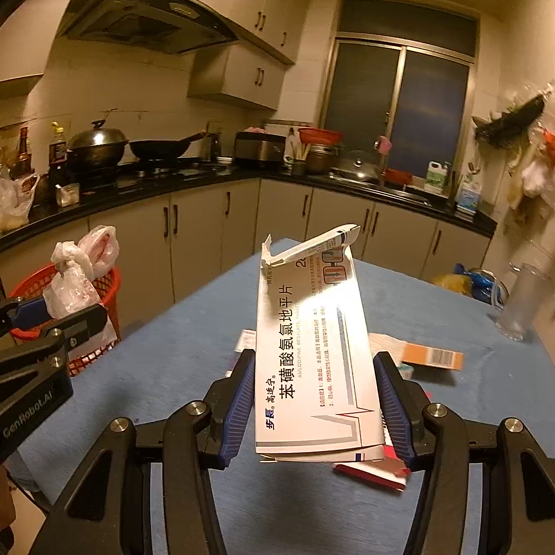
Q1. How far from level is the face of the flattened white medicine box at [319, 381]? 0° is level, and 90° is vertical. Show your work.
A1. Normal (right, down, forward): (-0.14, -0.64, -0.76)
Up: (0.12, -0.87, -0.47)
Result: 26 degrees

